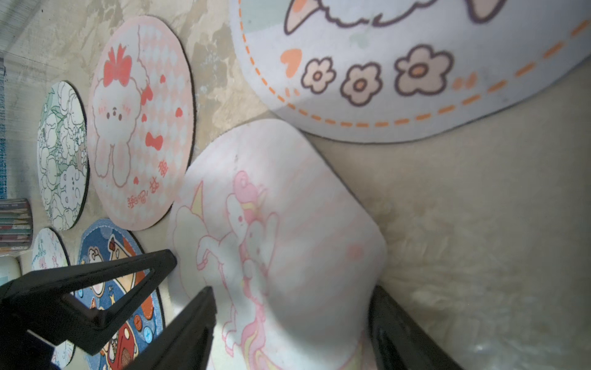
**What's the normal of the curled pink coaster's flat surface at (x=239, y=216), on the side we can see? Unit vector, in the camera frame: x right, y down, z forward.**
[-0.55, -0.02, -0.84]

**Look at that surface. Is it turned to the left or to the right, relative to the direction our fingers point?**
Left

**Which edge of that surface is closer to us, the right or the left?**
Right

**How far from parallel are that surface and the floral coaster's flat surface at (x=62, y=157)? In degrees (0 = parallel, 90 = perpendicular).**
7°

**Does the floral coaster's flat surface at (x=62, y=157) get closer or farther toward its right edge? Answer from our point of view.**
Closer

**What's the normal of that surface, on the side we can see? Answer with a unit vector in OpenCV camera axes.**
[-0.44, 0.02, -0.90]

